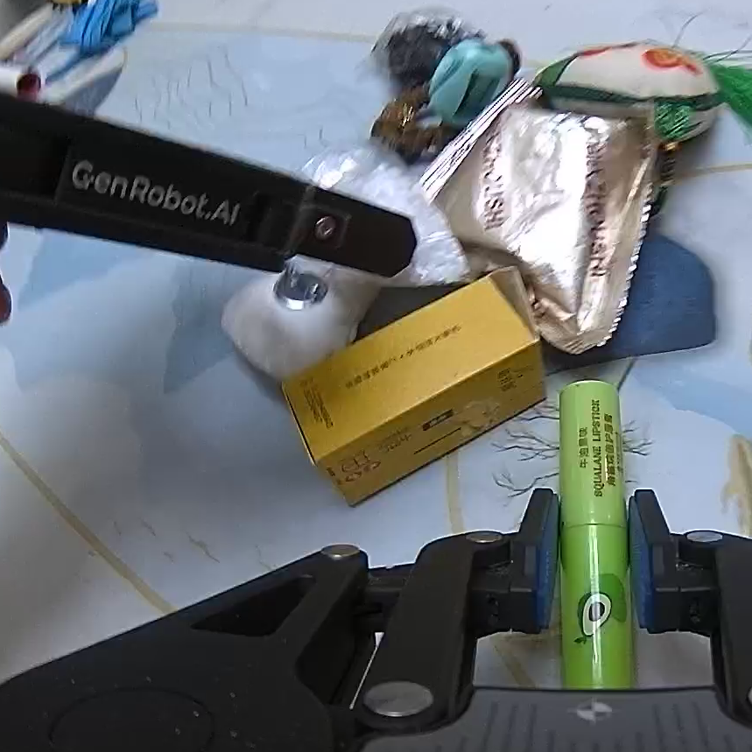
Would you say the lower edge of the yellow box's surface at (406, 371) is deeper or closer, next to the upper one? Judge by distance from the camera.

Closer.

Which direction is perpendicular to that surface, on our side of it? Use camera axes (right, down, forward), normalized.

x=-0.26, y=-0.50, z=-0.83

